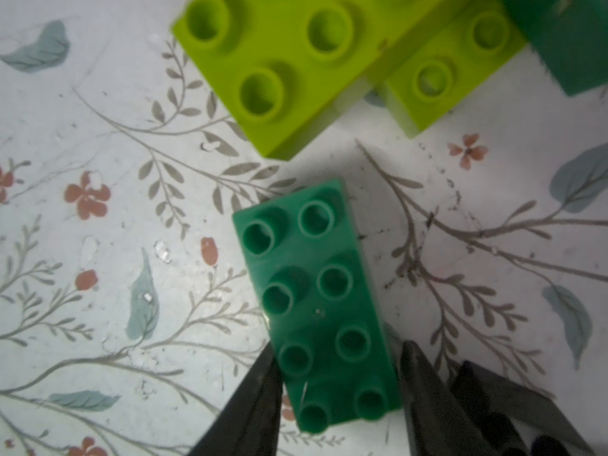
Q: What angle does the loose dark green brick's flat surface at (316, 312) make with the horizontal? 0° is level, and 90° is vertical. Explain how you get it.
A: Normal (right, down, forward): x=-0.17, y=0.19, z=-0.97
Up: x=-0.21, y=0.19, z=-0.96
Result: 2°
